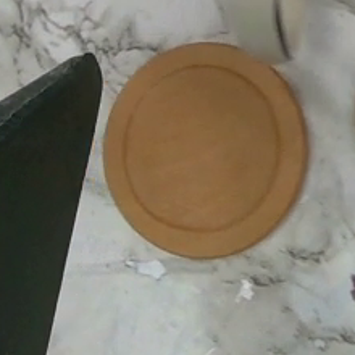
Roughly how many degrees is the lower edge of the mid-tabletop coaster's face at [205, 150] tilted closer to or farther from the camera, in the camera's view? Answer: 0 degrees
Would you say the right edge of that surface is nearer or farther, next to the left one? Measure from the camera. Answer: Nearer
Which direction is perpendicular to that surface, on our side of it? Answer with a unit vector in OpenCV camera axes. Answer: x=-0.34, y=0.03, z=-0.94
